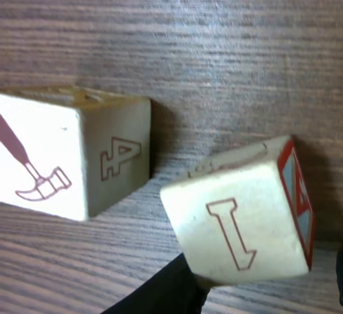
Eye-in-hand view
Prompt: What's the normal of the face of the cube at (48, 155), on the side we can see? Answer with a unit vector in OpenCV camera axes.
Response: [-0.47, 0.28, -0.84]

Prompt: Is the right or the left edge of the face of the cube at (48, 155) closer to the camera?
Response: right

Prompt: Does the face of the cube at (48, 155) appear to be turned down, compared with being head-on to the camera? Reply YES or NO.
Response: YES

